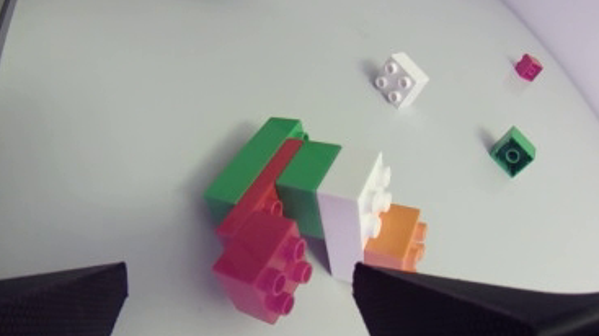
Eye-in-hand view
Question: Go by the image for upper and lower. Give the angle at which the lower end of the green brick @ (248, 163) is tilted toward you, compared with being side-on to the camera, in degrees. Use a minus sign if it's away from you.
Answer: 31

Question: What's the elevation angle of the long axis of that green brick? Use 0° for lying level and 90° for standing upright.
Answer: 5 degrees.

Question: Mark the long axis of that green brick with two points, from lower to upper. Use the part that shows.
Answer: (206, 213) and (290, 113)

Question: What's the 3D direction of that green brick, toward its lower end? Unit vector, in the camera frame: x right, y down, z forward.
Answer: x=-0.48, y=0.67, z=-0.57

